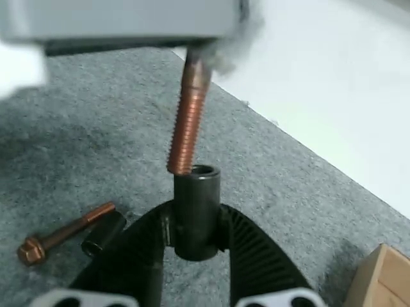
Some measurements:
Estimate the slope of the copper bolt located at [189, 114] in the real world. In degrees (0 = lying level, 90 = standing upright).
71°
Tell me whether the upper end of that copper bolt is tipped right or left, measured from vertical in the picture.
right
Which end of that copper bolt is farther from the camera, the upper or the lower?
the lower end
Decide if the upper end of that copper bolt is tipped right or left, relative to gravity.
left
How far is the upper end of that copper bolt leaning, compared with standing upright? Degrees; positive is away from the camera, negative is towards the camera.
17
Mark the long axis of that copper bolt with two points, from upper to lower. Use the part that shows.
[201, 51] and [177, 174]
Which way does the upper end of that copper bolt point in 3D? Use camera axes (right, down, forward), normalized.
(0.21, -0.92, -0.33)
